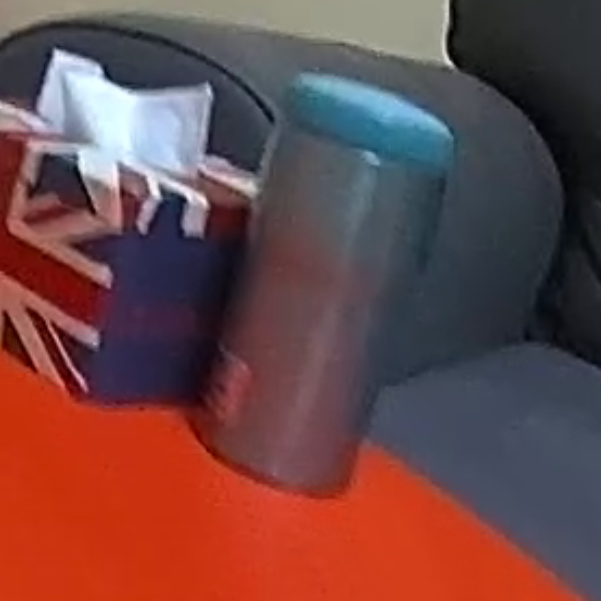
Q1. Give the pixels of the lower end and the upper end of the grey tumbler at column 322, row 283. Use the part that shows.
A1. column 266, row 480 and column 371, row 87

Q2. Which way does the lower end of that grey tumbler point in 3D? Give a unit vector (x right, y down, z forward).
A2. (-0.27, 0.93, 0.25)

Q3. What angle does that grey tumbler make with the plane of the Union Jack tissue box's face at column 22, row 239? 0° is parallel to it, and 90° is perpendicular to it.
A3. 0 degrees

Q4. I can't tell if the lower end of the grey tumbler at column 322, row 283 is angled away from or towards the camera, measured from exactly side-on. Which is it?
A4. away

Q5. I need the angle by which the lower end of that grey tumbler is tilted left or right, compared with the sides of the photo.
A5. left by 15 degrees

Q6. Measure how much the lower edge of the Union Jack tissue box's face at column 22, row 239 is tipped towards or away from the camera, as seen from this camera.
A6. 0 degrees

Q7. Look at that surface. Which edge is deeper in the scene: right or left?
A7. left

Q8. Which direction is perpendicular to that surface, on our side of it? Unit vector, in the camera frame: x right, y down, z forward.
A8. (-0.70, -0.02, -0.72)

